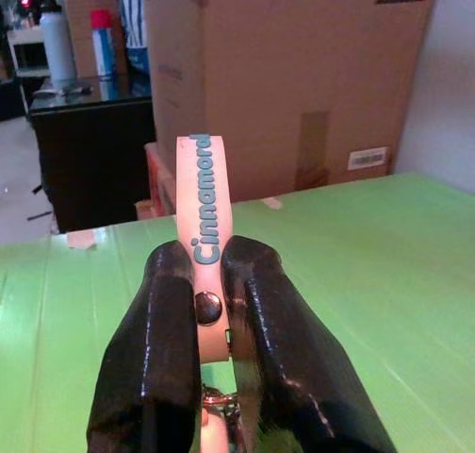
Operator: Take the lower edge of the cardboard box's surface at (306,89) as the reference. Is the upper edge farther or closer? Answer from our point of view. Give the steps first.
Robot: Normal (right, down, forward): (0.40, 0.46, -0.80)
Result: Closer
